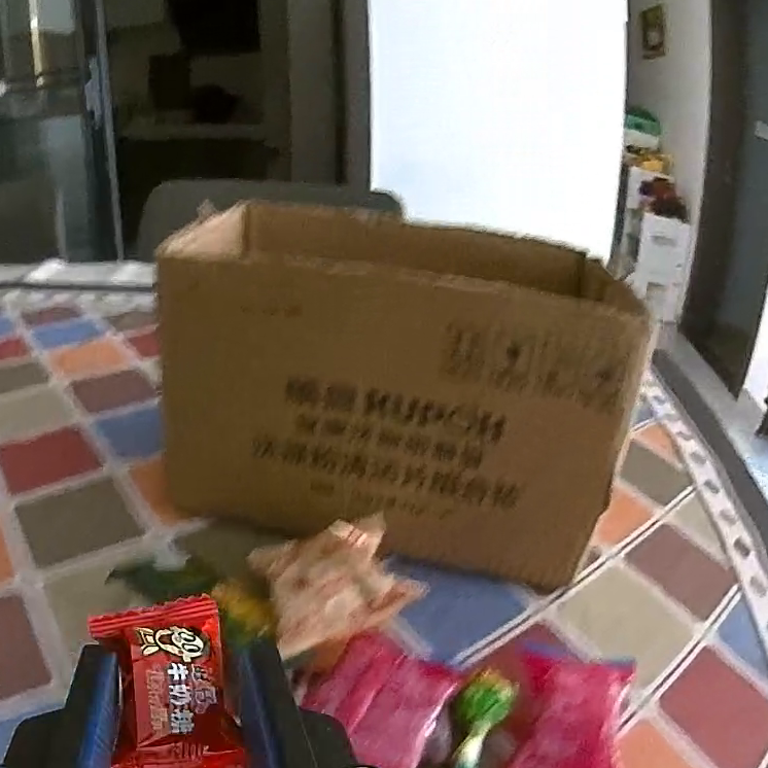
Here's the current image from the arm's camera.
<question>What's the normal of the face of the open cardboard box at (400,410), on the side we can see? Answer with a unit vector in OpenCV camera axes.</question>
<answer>[-0.14, 0.42, -0.90]</answer>
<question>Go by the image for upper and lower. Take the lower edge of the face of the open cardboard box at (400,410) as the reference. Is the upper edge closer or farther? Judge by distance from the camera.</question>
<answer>Closer</answer>
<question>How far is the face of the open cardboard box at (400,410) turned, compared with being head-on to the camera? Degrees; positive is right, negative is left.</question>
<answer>-8</answer>
